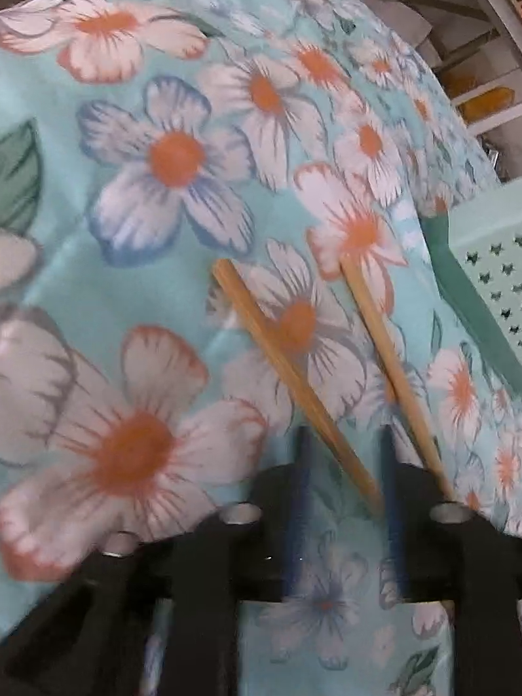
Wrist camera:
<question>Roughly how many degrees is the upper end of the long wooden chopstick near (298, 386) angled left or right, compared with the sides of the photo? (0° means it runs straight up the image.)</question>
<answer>34° left</answer>
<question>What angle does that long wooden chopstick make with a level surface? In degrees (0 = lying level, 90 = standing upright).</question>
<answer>1°</answer>
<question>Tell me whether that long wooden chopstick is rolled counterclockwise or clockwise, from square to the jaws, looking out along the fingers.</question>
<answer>counterclockwise</answer>
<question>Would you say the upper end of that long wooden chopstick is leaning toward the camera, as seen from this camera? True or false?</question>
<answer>true</answer>
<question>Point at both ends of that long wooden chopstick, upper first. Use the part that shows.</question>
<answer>(217, 260) and (384, 508)</answer>
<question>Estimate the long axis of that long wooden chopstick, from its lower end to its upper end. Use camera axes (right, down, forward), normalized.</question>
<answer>x=-0.54, y=-0.81, z=-0.24</answer>
